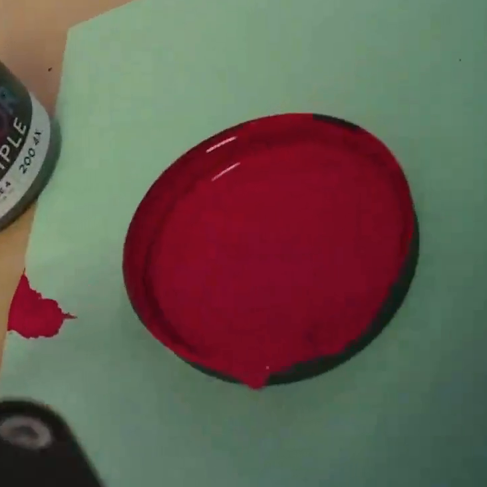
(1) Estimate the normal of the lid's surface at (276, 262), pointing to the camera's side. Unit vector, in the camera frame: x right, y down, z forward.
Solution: x=-0.36, y=-0.52, z=-0.78
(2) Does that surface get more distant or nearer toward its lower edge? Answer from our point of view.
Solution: Nearer
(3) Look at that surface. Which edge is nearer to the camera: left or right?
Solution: Right
